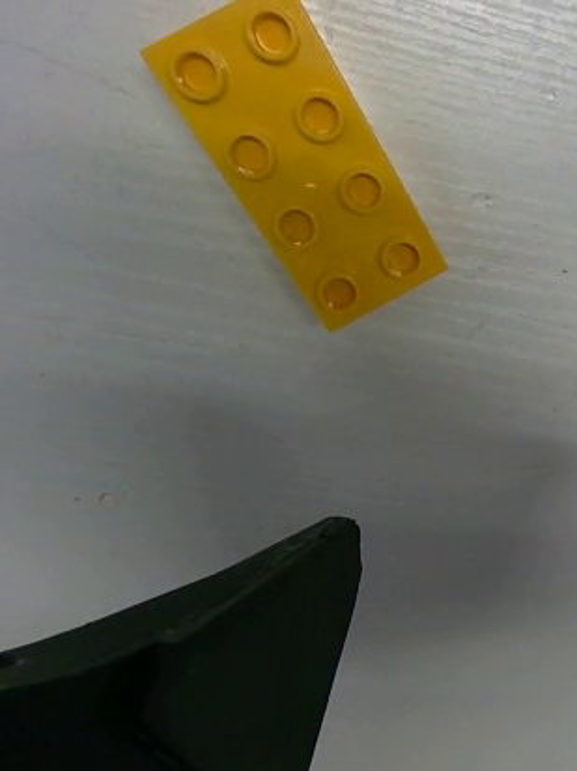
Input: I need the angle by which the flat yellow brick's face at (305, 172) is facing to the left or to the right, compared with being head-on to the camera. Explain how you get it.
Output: Normal (right, down, forward): (-0.09, 0.34, -0.94)
Result: To the left by 4 degrees
